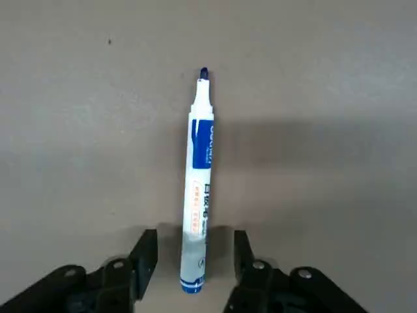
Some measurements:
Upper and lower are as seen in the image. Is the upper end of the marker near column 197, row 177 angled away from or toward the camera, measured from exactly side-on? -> Toward.
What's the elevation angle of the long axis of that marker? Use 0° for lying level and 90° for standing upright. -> 0°.
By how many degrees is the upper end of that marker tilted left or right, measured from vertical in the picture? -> Right by 3°.
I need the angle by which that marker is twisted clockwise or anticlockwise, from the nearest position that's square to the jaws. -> Clockwise by 3°.
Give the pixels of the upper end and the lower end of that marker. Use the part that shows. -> column 203, row 67 and column 192, row 293
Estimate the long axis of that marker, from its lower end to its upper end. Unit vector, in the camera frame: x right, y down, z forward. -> (0.05, -0.99, -0.09)
